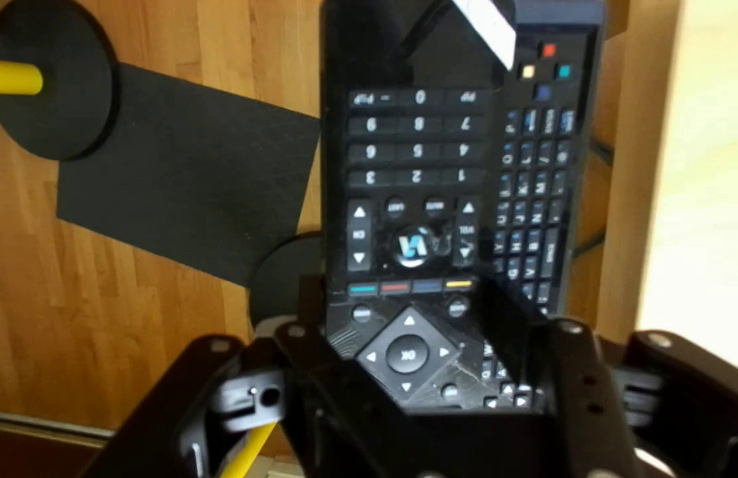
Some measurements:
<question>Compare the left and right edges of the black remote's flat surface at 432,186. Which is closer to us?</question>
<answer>Left.</answer>
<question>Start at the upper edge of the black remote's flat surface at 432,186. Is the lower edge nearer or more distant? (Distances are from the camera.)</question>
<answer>More distant.</answer>
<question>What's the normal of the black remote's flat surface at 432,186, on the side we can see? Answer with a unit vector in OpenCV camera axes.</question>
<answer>[0.21, 0.24, -0.95]</answer>
